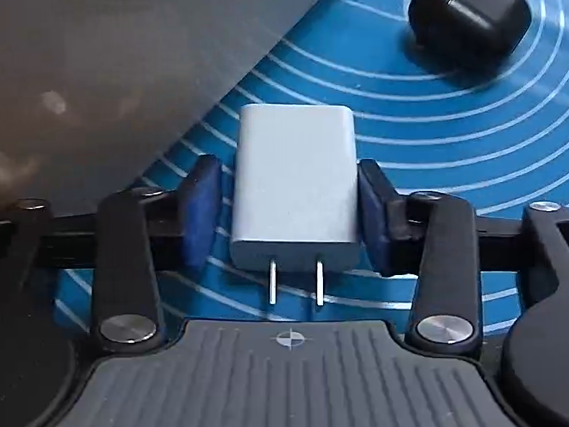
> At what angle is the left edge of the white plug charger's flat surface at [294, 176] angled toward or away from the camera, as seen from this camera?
Away from the camera by 1°
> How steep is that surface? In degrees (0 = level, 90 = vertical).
4°
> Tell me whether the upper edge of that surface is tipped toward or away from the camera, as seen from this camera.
Away from the camera
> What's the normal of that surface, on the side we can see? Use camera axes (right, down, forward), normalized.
[-0.03, -0.43, -0.90]
